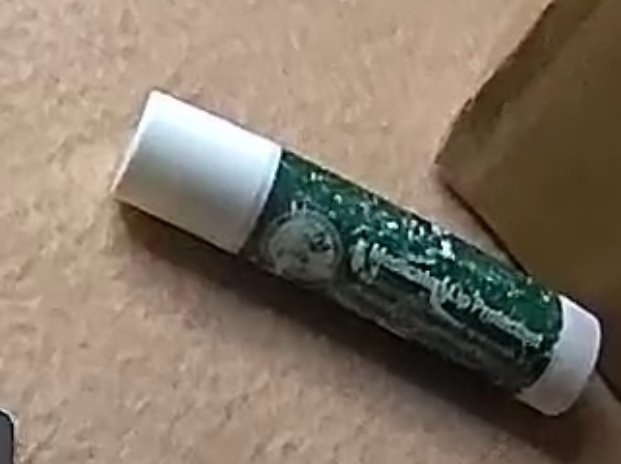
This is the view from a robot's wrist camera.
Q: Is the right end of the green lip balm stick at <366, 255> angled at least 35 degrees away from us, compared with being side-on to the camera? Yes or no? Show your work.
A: Ends: right <596, 380>; left <128, 142>
Axis, left to right (right, down, forward): x=0.89, y=0.41, z=0.20
Result: no
